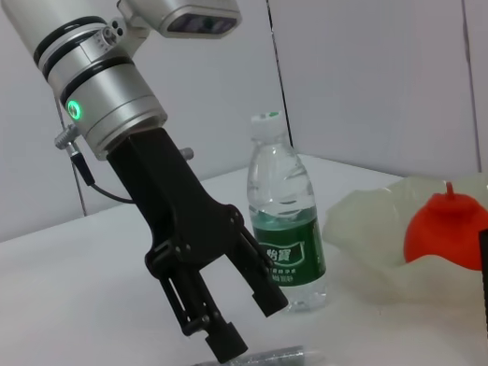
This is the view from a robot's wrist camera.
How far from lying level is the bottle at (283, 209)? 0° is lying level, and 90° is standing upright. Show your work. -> Ends: lower (308, 310); upper (261, 114)
Axis, upper to lower (right, down, forward): [0.23, 0.96, 0.15]
Up: [-0.17, -0.94, -0.28]
Result: 81°
